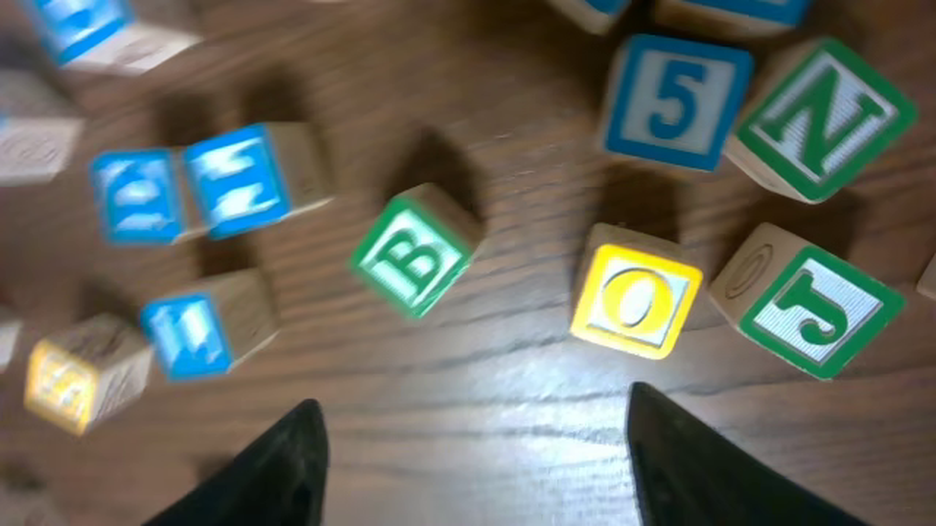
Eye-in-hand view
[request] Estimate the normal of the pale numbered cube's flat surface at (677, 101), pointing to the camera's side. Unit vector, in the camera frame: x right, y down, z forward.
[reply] x=-0.20, y=0.26, z=-0.94
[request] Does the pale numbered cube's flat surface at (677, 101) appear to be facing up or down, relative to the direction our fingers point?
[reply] Up
